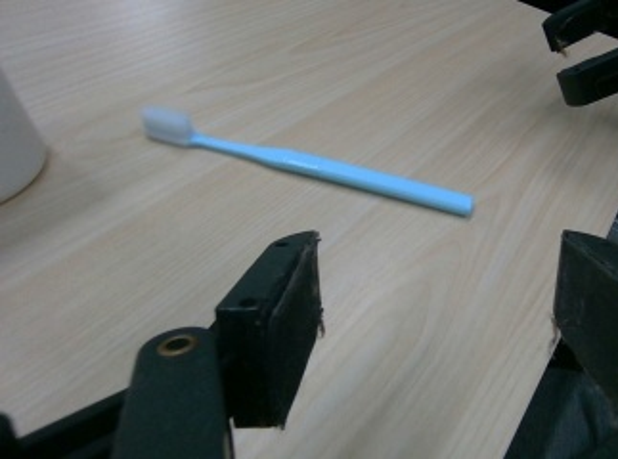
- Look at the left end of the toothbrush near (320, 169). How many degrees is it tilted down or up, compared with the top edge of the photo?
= up by 14 degrees
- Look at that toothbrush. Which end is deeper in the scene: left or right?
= left
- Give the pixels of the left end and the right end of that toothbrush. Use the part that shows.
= (139, 125) and (473, 205)
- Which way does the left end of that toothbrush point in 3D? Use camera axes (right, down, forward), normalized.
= x=-0.93, y=-0.24, z=0.28
